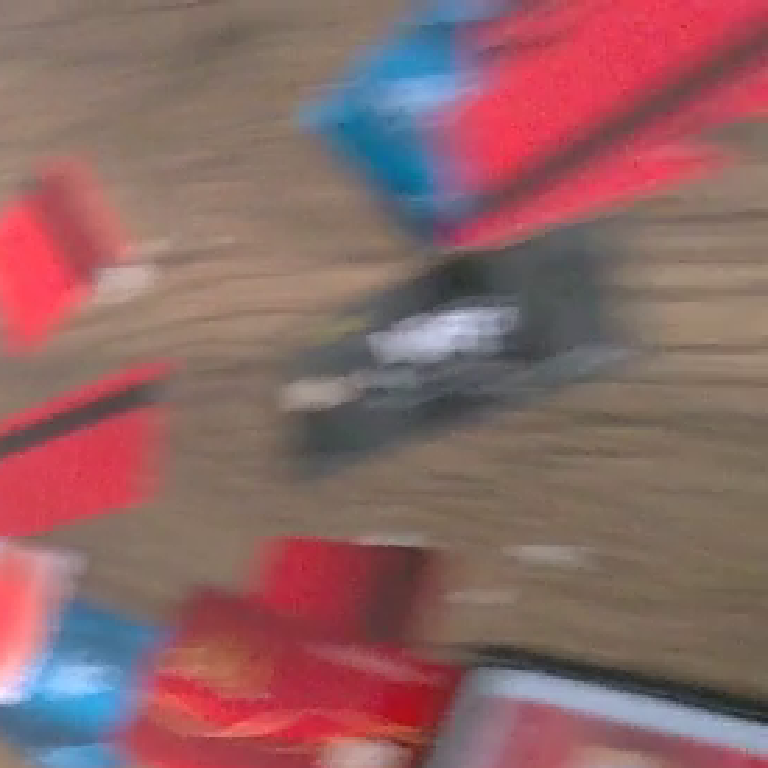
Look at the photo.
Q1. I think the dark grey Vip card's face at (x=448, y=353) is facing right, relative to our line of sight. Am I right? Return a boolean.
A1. false

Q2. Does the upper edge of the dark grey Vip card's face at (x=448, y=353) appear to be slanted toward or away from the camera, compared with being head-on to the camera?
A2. away

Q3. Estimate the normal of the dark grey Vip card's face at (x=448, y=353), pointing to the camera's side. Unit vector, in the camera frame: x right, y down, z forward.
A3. (-0.47, -0.48, -0.74)

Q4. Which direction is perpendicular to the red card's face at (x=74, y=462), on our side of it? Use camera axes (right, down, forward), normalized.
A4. (-0.47, -0.48, -0.74)

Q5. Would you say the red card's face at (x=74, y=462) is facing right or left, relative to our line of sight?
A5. left

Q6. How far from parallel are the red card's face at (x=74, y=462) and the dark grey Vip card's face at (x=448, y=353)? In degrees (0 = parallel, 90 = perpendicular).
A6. 0°

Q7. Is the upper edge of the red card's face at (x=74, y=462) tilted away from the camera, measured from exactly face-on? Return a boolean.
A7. true

